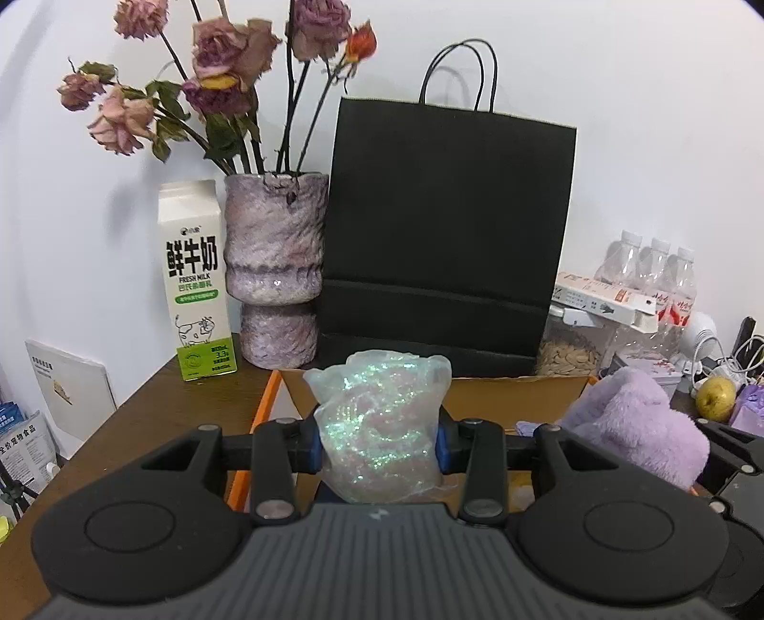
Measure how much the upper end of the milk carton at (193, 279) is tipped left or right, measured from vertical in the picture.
6 degrees left
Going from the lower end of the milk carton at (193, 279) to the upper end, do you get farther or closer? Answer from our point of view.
closer
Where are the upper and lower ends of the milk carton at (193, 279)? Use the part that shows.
(188, 181) and (208, 376)
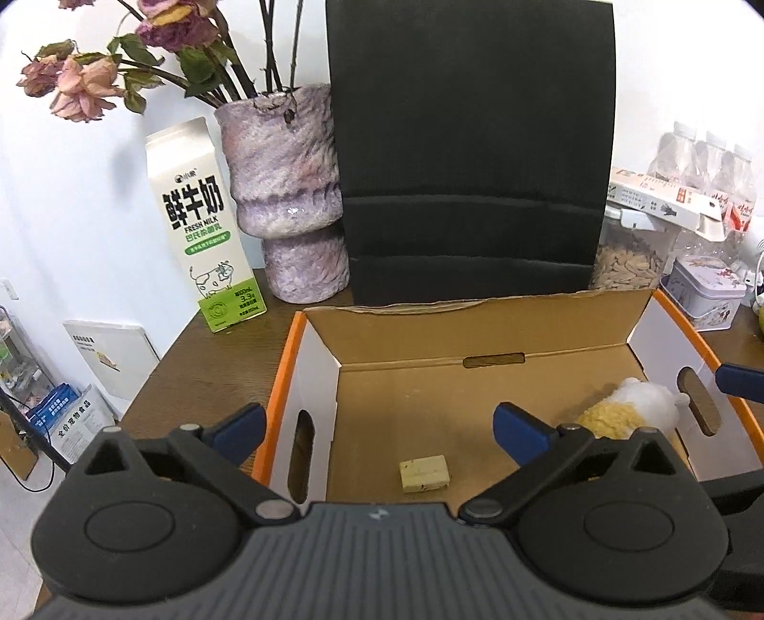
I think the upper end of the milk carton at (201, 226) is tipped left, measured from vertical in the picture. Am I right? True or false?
true
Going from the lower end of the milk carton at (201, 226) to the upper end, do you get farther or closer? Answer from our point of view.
closer
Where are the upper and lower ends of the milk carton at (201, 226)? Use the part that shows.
(173, 126) and (237, 325)
